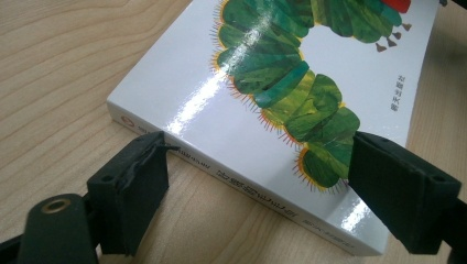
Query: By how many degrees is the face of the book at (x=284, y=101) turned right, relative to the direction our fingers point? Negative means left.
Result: 16
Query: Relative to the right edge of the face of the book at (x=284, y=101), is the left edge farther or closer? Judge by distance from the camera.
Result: Closer.
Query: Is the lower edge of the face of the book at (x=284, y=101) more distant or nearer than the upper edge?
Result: Nearer.
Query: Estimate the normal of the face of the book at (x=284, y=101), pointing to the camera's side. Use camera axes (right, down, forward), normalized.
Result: x=0.22, y=-0.35, z=-0.91
